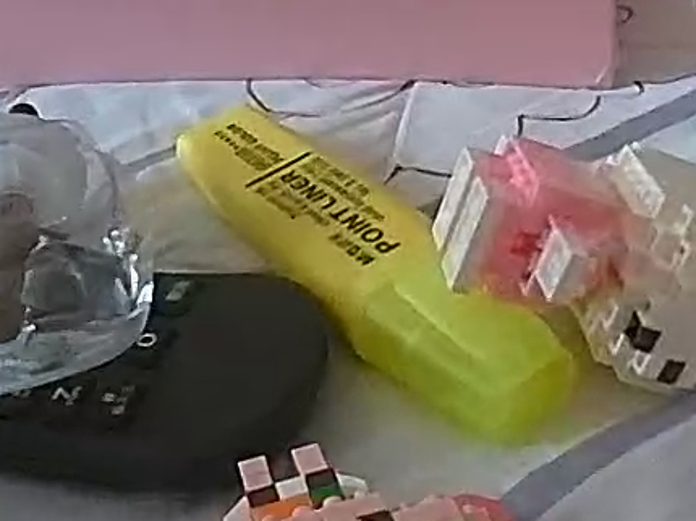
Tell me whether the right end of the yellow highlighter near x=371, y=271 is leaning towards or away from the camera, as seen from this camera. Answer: Towards.
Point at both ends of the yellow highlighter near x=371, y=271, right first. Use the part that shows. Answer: x=544, y=427 and x=194, y=118
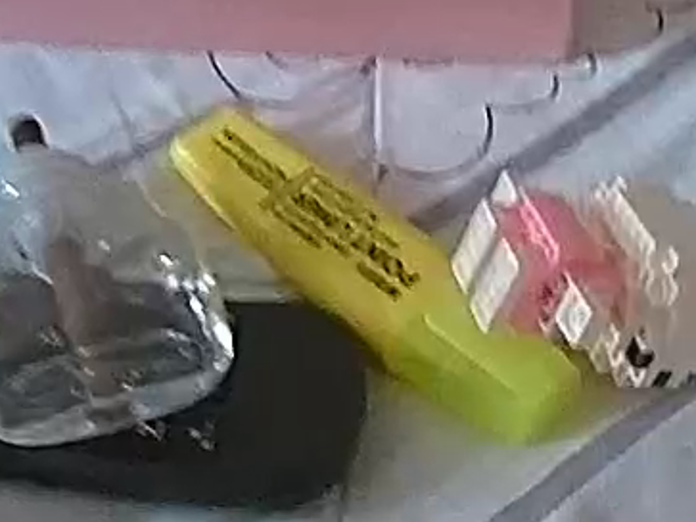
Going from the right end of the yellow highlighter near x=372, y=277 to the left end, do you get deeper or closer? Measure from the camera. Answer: Deeper.
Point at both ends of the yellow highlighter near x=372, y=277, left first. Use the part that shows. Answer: x=196, y=114 and x=553, y=435
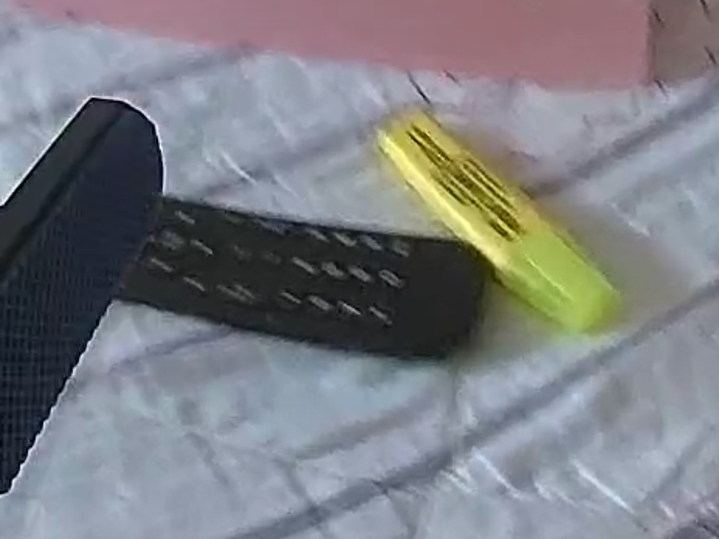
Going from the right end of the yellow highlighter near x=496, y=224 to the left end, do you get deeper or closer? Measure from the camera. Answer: Deeper.
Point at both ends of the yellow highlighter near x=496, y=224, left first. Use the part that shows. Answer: x=388, y=119 and x=607, y=324
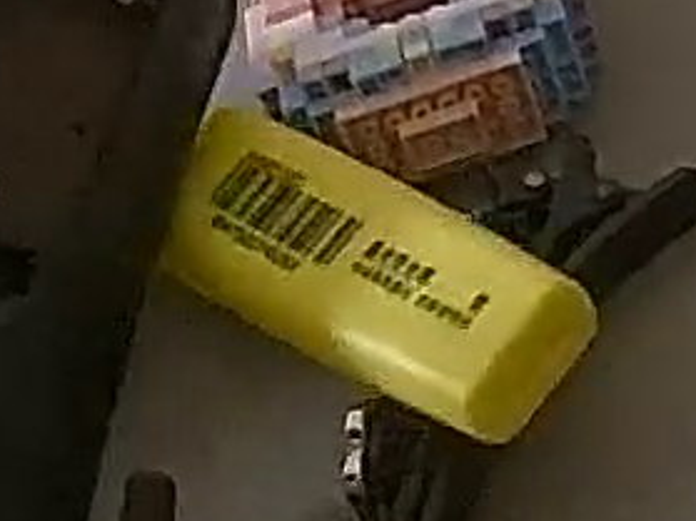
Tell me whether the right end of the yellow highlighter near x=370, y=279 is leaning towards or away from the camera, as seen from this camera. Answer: Towards.
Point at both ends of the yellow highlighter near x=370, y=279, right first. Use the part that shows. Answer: x=567, y=384 and x=176, y=173
